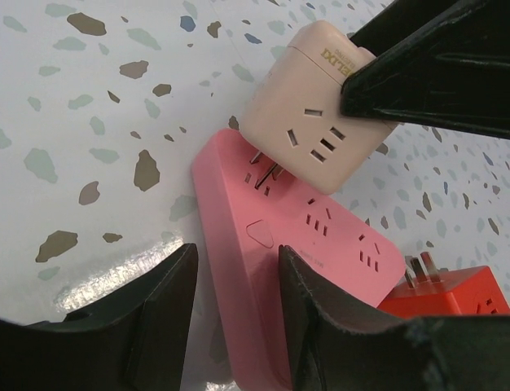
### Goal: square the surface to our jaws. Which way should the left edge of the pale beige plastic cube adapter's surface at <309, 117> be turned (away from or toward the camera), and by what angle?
turn it 6 deg toward the camera

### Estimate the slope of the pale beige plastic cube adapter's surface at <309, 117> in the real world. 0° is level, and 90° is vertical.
57 deg

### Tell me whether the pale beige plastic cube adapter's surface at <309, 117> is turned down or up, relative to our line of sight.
down

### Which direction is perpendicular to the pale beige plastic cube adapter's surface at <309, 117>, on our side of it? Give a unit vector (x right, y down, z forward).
[-0.08, 0.43, -0.90]

